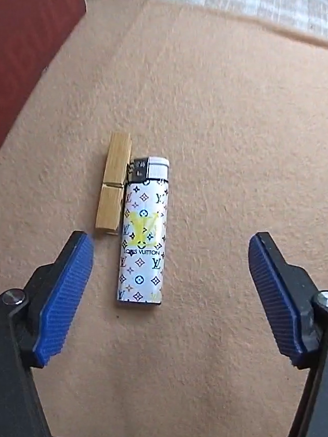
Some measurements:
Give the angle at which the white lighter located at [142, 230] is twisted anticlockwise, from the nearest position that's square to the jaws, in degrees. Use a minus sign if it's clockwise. -5
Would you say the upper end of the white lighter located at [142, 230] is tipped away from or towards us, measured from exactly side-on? away
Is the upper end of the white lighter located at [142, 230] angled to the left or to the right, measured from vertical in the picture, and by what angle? 5 degrees right
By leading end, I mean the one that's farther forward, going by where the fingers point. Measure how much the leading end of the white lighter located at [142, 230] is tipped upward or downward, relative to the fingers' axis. 49 degrees up
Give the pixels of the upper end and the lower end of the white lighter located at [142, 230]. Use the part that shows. [149, 156] and [136, 303]
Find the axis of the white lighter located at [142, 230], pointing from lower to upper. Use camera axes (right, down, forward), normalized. x=0.07, y=-0.96, z=0.26
